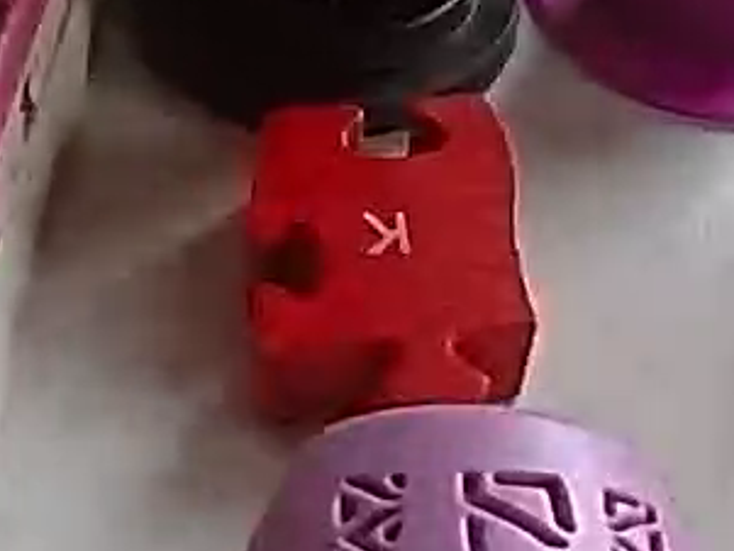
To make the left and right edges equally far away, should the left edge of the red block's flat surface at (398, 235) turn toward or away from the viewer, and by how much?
turn it 7° away from the viewer
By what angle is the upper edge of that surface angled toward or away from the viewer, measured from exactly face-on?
40° away from the viewer
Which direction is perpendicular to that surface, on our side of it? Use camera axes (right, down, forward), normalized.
[0.08, -0.62, -0.78]
